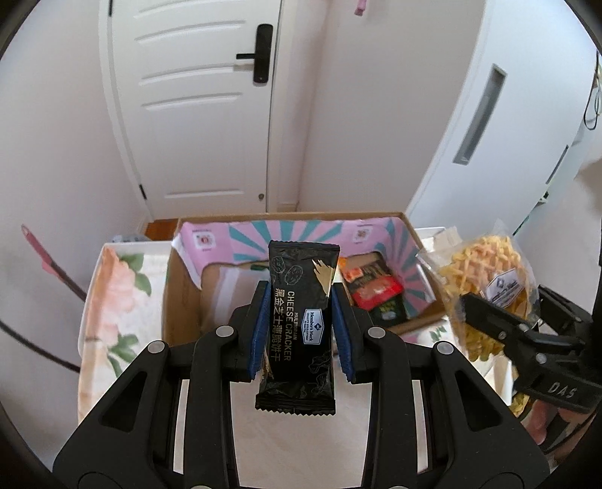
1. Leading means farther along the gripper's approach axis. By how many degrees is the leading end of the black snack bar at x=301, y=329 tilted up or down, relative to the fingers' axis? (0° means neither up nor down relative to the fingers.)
49° up
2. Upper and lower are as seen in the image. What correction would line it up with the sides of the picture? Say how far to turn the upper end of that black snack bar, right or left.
turn it 3° left
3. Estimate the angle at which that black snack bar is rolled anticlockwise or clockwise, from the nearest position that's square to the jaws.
4° clockwise
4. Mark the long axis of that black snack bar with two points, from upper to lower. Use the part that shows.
x=305, y=242 and x=296, y=413
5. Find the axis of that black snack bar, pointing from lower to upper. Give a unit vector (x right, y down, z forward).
[0.05, -0.93, 0.38]
